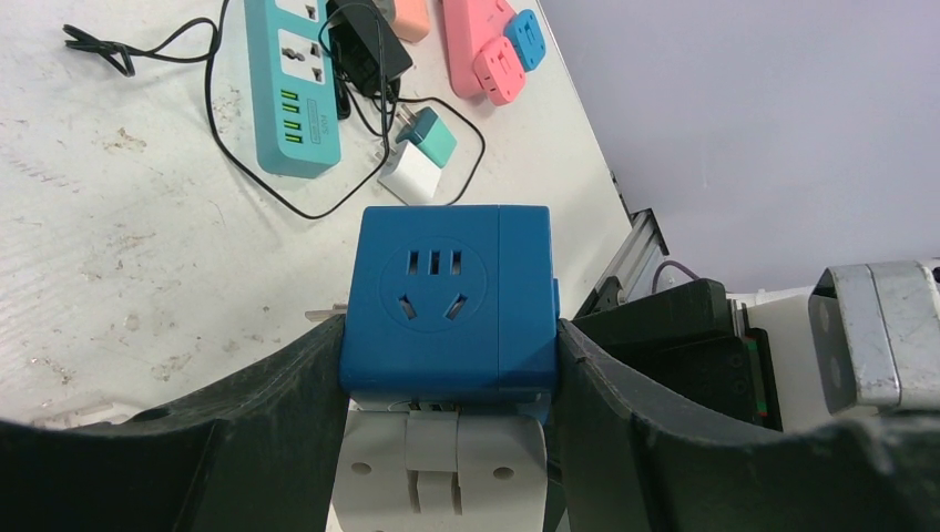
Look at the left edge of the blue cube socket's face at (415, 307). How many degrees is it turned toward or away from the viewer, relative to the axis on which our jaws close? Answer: 2° away from the viewer
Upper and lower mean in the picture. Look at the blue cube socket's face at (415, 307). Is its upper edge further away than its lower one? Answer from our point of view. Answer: yes
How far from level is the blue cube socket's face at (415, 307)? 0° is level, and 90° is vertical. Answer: 50°
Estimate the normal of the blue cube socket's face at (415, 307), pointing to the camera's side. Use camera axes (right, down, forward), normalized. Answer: x=-0.03, y=-0.49, z=-0.87
